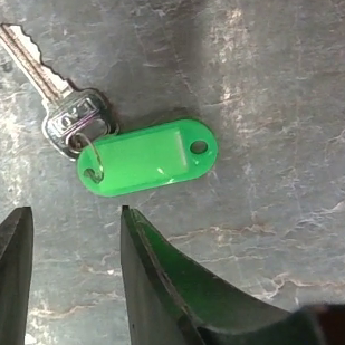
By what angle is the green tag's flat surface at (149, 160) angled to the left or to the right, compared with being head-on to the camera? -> 0 degrees.
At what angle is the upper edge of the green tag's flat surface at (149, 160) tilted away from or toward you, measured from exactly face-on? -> Toward by 23 degrees.
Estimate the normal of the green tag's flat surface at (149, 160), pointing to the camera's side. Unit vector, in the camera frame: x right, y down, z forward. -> x=0.05, y=0.42, z=-0.91
